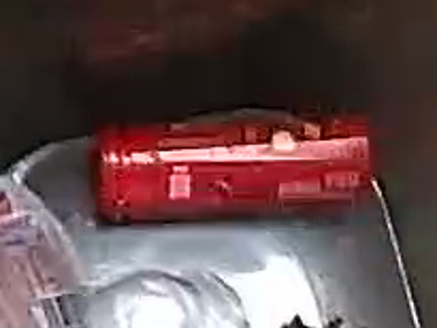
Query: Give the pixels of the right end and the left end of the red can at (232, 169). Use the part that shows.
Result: (372, 159) and (93, 177)
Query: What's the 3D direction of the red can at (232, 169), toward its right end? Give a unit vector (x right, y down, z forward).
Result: x=0.99, y=-0.06, z=0.15
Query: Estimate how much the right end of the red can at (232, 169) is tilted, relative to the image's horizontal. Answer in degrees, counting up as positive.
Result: 4
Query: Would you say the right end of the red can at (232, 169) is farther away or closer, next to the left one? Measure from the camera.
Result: farther away
